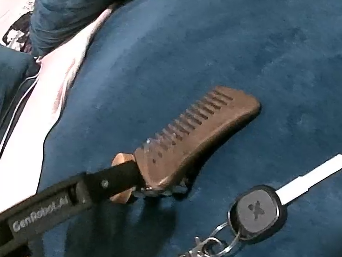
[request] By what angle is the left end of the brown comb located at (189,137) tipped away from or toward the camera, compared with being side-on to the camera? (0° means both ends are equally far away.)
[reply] 8° toward the camera
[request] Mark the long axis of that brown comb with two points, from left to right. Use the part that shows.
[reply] (133,190) and (249,89)
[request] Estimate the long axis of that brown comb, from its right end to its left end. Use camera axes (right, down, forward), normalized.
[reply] [-0.76, 0.64, -0.10]
